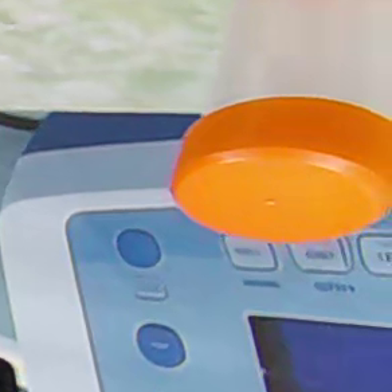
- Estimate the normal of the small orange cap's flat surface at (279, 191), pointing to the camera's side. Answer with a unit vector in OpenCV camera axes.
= [-0.32, 0.77, -0.55]
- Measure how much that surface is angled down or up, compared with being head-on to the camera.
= Down by 53°
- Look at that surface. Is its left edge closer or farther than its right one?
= Farther
